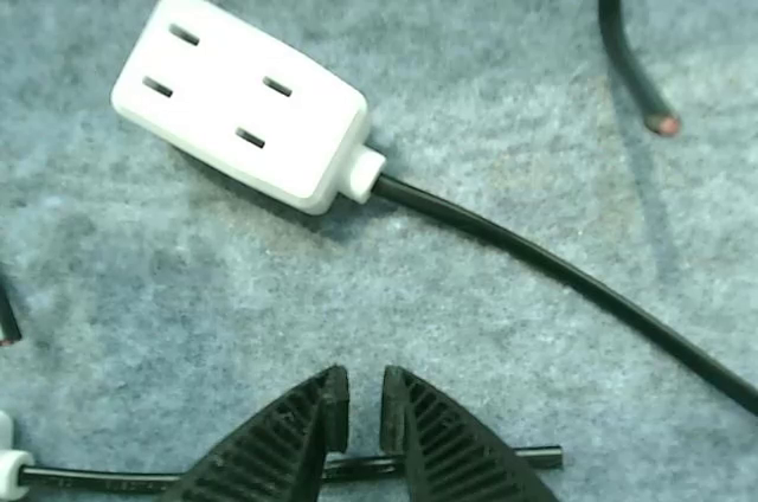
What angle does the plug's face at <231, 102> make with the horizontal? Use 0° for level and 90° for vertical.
4°
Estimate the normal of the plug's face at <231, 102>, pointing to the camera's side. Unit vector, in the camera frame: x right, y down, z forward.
(-0.04, -0.04, -1.00)
